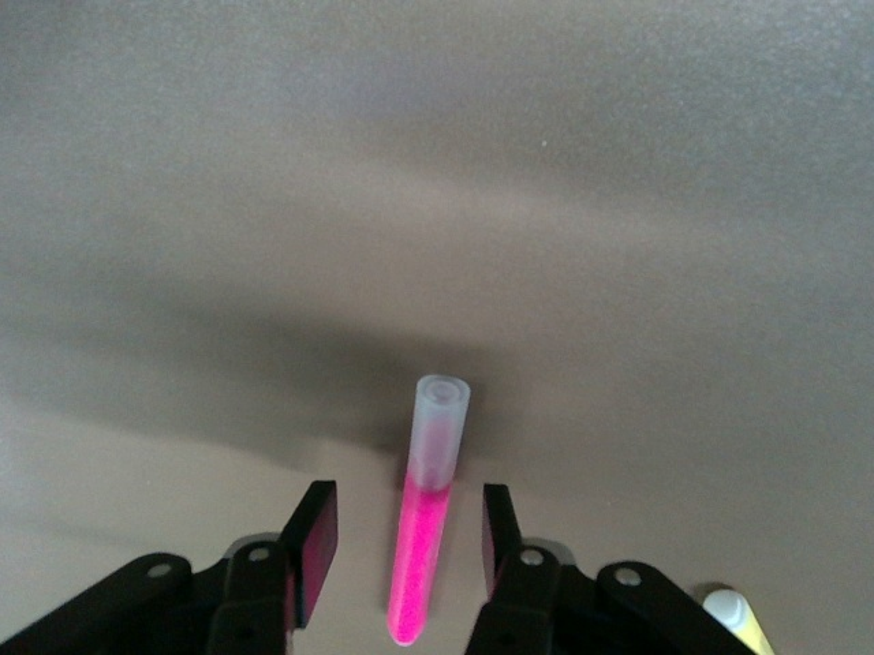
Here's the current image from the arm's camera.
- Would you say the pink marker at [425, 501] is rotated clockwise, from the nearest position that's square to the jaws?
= Yes
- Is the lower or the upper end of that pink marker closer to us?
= Upper
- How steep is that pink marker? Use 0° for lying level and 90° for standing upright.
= 2°
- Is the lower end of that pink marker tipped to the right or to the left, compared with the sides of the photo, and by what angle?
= 9° left
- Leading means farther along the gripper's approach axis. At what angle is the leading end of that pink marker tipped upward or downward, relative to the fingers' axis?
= 64° down
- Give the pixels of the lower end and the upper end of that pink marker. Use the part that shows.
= [403, 645] and [445, 376]
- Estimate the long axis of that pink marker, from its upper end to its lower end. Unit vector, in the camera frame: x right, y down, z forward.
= (-0.12, 0.85, 0.51)
